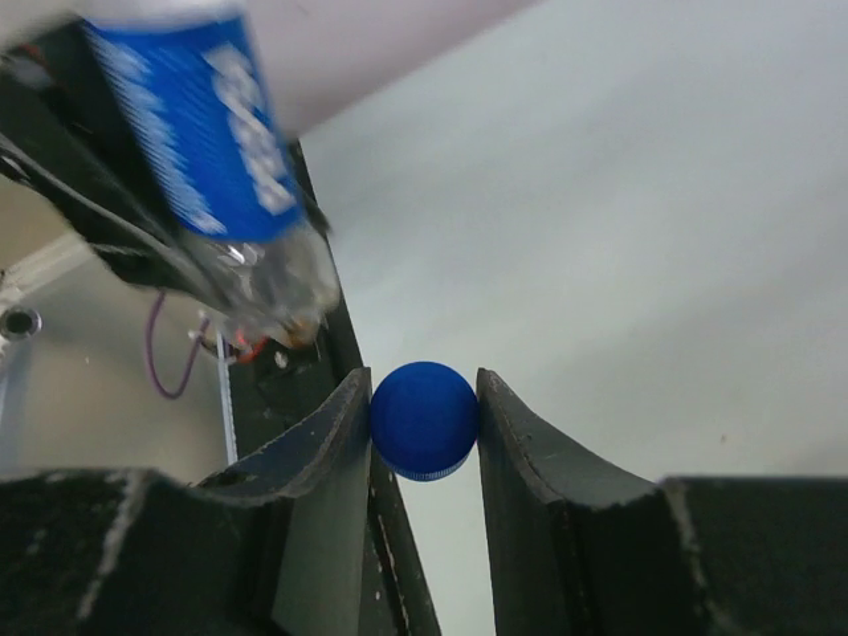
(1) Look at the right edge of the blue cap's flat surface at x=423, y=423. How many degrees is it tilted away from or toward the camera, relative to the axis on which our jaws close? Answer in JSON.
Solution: {"direction": "none", "degrees": 0}
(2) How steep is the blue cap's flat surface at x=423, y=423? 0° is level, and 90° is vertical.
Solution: 22°
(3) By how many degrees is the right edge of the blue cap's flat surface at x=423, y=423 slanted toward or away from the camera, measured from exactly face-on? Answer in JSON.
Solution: {"direction": "toward", "degrees": 1}
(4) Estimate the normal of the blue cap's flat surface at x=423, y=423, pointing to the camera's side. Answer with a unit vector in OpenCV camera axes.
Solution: x=-0.01, y=-0.31, z=-0.95
